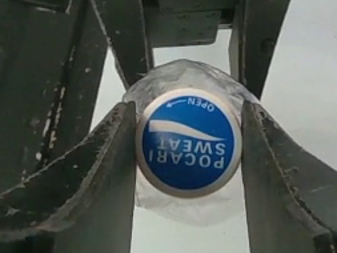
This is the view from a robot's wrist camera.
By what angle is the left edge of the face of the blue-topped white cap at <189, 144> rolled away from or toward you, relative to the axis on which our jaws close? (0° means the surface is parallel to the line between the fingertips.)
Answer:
3° toward
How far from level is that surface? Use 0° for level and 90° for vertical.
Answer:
25°
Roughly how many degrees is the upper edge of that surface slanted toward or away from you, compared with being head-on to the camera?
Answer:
7° toward
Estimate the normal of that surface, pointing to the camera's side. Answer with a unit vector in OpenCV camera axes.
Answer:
x=-0.01, y=0.08, z=-1.00
